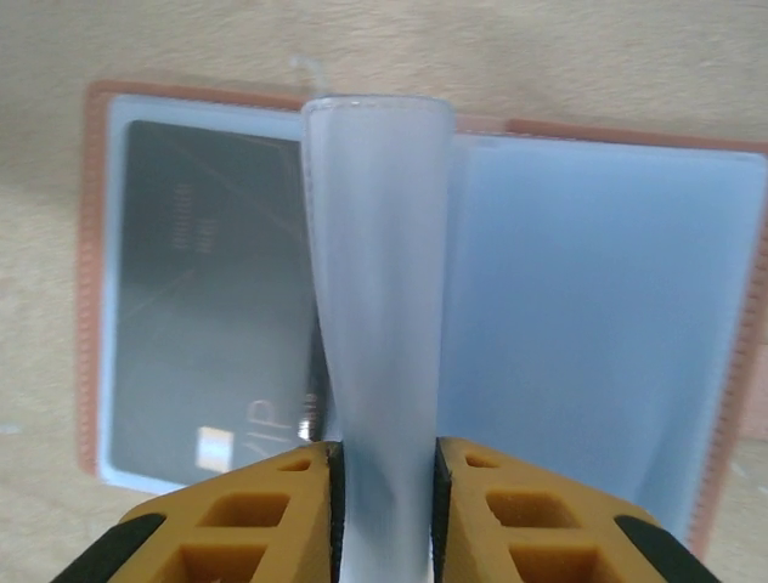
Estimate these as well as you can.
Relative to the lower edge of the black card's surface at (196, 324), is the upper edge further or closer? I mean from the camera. Closer.
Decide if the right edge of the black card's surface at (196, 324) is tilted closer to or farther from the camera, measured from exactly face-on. Closer to the camera.
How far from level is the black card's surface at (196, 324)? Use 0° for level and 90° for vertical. 5°.
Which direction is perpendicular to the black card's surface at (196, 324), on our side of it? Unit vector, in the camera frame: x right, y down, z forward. x=-0.23, y=0.17, z=-0.96
